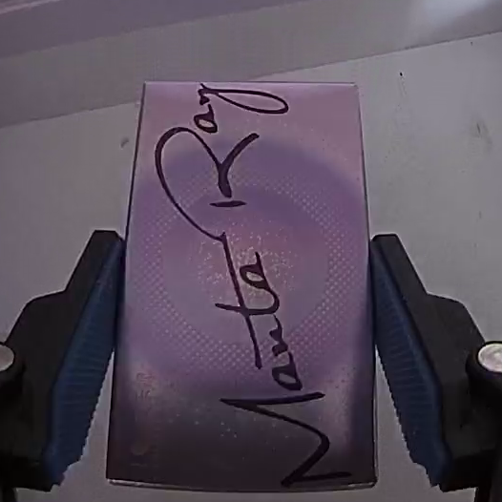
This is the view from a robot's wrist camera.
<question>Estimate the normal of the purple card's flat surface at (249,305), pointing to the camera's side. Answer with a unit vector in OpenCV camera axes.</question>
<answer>[0.03, -0.29, -0.96]</answer>
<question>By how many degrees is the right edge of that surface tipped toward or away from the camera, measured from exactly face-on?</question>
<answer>Away by 2°</answer>
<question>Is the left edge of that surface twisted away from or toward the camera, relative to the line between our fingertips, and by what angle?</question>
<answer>0°</answer>
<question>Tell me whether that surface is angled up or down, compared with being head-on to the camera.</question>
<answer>Up</answer>
